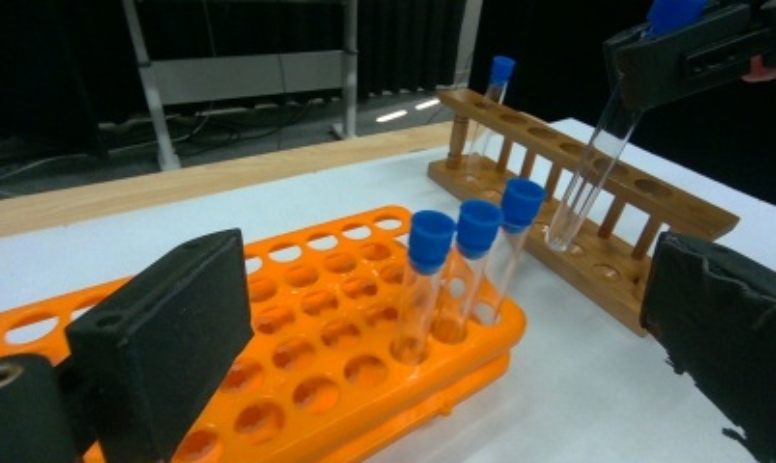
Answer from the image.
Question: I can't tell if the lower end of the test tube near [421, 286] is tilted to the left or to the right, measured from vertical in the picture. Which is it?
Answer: left

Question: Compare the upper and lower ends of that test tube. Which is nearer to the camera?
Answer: the upper end

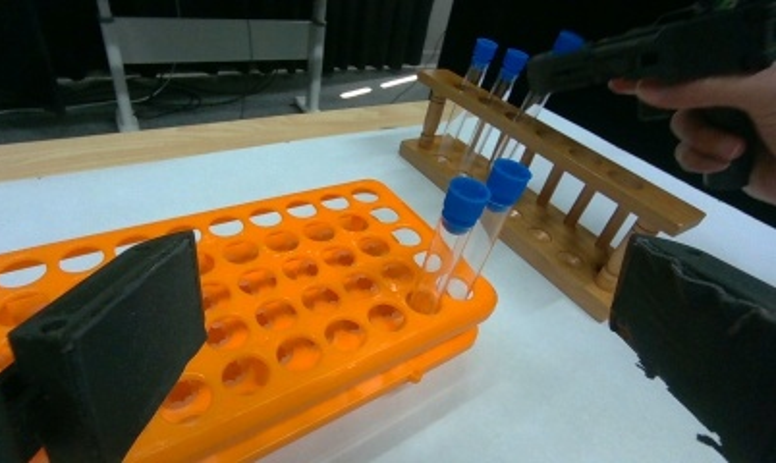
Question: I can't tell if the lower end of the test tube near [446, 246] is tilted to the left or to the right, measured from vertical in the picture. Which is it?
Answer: left

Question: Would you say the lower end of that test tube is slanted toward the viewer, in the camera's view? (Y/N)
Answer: N

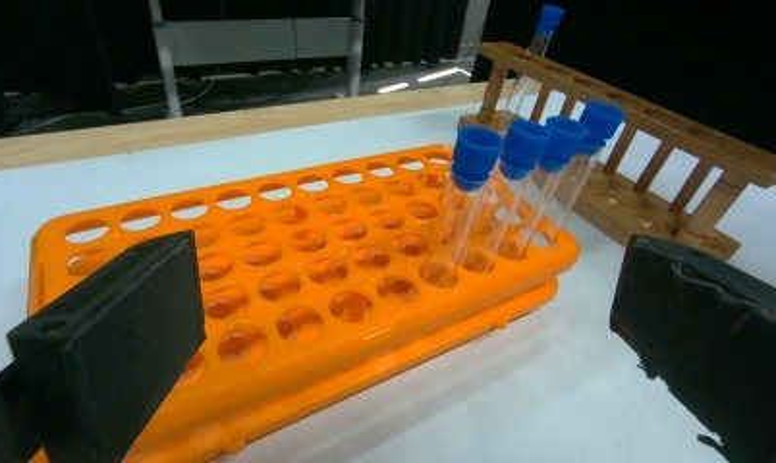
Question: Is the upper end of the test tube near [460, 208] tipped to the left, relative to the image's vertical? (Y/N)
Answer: N

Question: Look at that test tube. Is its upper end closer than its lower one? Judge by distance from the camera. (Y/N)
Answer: Y

